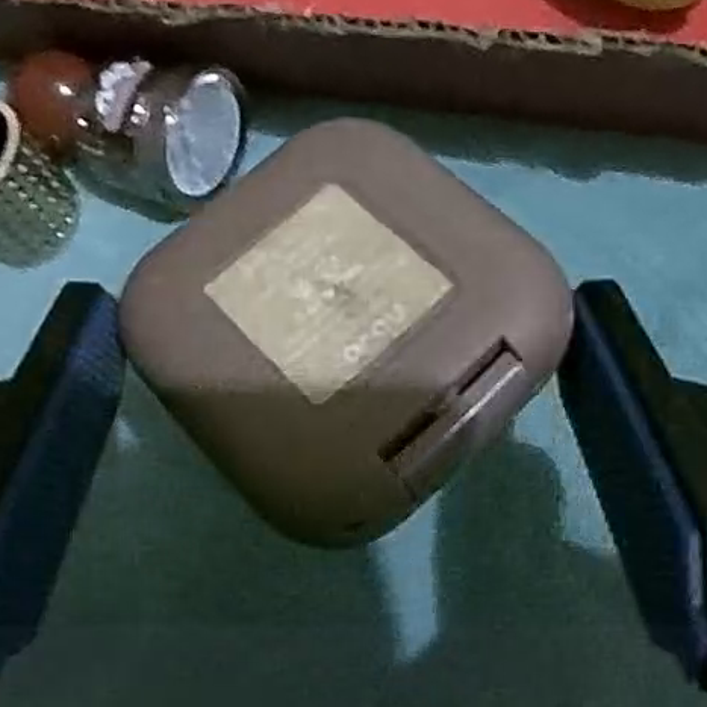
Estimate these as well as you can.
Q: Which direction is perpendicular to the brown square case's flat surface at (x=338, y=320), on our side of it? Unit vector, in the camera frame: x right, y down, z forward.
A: (-0.09, -0.36, -0.93)
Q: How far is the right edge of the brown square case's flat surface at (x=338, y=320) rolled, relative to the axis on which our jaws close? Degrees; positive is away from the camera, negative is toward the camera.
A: -6
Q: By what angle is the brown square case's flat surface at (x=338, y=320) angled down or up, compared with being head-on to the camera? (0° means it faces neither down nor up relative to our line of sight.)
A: up by 23°
